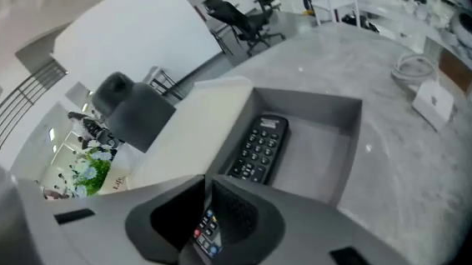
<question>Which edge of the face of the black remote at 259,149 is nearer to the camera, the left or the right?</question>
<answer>the right edge</answer>
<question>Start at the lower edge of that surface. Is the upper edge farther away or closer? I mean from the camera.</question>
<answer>farther away</answer>
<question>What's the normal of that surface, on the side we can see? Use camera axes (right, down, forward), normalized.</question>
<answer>x=-0.35, y=-0.46, z=-0.82</answer>
